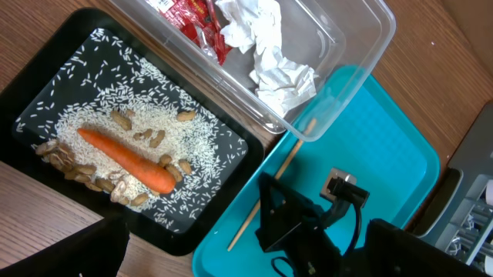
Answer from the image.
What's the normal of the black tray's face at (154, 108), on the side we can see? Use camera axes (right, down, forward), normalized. (0.30, 0.12, -0.95)
